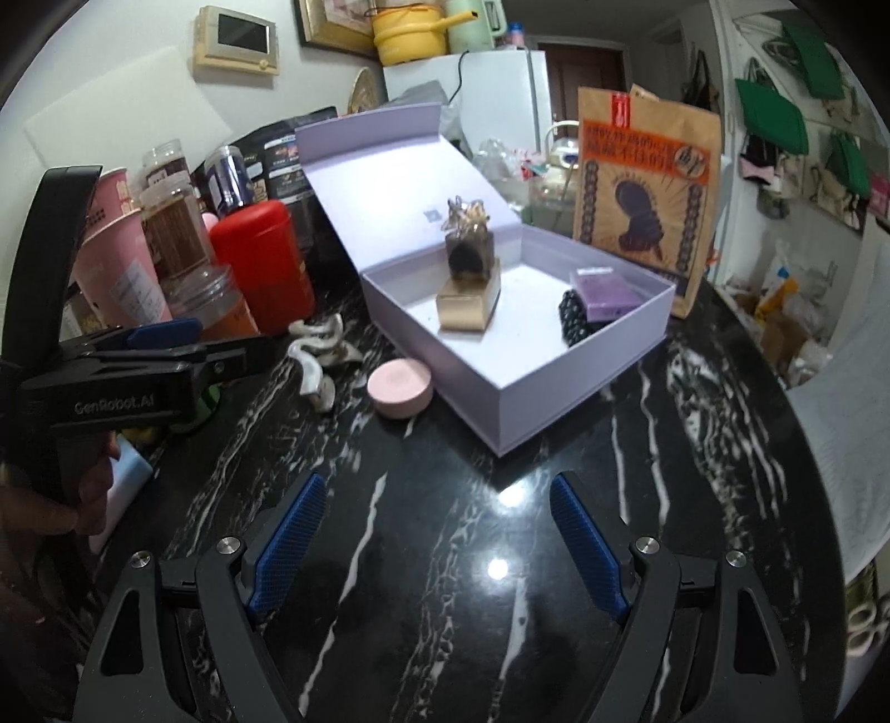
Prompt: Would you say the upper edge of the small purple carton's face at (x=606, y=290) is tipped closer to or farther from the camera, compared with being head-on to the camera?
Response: Farther from the camera

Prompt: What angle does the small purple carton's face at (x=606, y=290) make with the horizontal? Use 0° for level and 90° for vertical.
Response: 8 degrees

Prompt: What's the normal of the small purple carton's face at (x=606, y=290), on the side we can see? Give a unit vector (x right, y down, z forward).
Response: x=-0.22, y=-0.81, z=-0.54

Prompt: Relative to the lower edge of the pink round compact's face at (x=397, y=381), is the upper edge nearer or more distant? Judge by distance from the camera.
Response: More distant

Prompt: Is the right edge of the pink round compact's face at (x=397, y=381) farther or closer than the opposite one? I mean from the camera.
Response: Closer

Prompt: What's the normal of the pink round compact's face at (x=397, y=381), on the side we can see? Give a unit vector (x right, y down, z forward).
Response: x=-0.13, y=-0.76, z=-0.64

